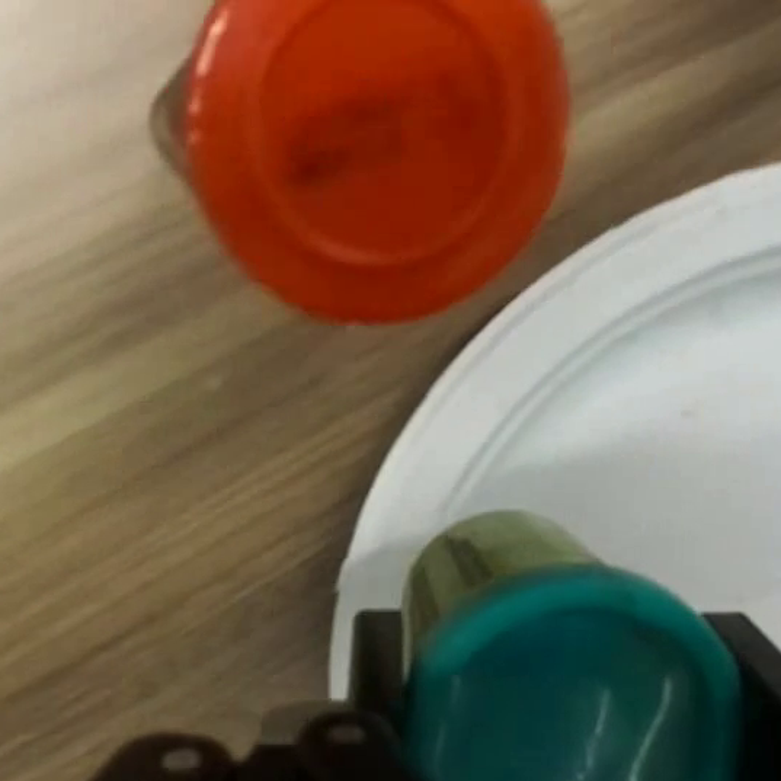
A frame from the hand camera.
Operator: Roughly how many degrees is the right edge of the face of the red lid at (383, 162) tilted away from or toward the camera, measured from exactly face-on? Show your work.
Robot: Normal (right, down, forward): [0.13, 0.19, -0.97]
Result: 7 degrees away.
